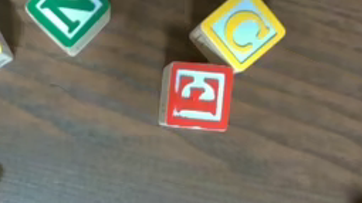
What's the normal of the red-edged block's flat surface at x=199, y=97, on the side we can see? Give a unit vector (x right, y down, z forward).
[0.15, -0.03, -0.99]
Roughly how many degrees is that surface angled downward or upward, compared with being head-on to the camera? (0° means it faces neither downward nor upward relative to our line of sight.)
2° up.
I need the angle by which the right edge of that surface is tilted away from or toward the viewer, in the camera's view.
11° away.
